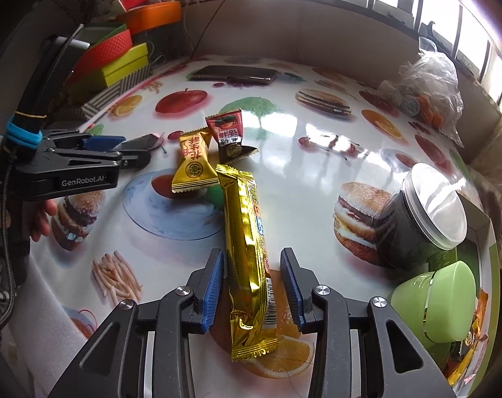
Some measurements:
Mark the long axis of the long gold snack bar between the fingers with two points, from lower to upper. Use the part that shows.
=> [256, 359] and [239, 162]
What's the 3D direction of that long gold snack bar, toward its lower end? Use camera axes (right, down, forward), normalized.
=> x=0.09, y=0.89, z=-0.44
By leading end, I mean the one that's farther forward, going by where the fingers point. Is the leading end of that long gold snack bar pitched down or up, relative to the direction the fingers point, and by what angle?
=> 50 deg up.
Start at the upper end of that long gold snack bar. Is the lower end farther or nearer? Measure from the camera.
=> Nearer.
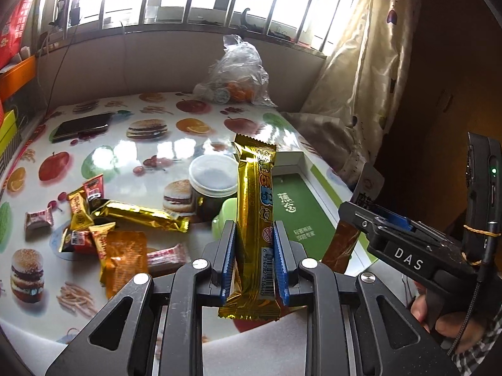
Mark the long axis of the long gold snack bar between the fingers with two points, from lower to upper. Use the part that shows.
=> [253, 319] and [256, 135]
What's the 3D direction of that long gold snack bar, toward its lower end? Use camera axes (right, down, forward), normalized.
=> x=-0.02, y=0.88, z=-0.47
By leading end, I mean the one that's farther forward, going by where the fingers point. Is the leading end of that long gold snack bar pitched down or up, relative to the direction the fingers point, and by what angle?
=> 43 deg up.
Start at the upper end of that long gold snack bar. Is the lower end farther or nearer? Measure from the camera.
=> Nearer.
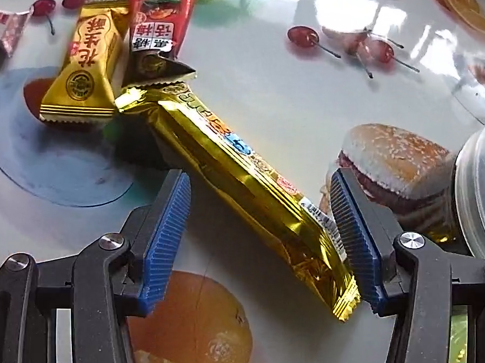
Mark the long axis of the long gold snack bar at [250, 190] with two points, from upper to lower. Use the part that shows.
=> [143, 72] and [366, 299]
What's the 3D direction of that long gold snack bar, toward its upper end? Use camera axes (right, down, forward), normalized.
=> x=-0.68, y=-0.71, z=0.21
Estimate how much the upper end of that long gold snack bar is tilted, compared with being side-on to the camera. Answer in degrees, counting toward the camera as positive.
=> -12
